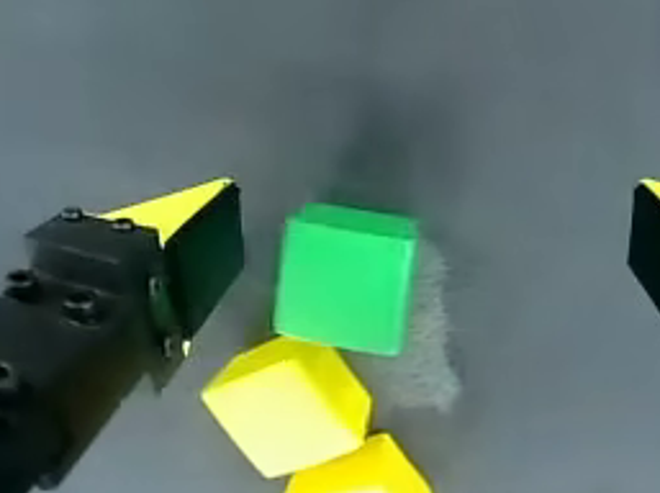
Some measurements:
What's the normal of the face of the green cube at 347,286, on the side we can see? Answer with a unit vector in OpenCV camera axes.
x=-0.15, y=0.18, z=-0.97
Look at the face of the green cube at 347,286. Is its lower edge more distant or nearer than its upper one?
more distant
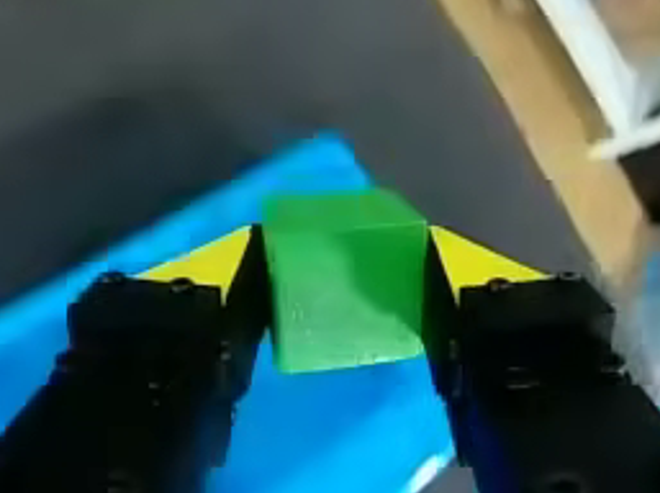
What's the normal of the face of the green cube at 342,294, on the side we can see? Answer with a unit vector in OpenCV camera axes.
x=0.11, y=0.25, z=-0.96
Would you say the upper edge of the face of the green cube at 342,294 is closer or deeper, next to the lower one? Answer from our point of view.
closer
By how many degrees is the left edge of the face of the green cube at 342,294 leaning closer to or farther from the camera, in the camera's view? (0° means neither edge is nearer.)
8 deg closer
